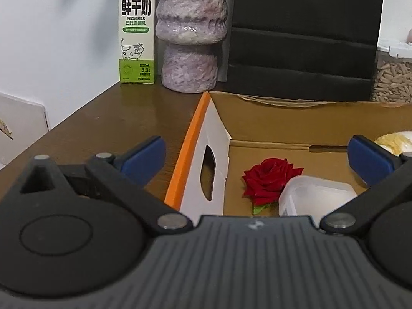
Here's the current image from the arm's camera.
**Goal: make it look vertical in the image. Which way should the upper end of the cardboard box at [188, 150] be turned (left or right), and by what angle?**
Turn it 17° left.

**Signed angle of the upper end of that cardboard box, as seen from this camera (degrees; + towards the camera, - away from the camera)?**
-59

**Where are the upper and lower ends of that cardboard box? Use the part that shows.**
[206, 92] and [170, 207]

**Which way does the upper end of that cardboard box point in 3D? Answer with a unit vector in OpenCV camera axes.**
[0.12, -0.56, 0.82]

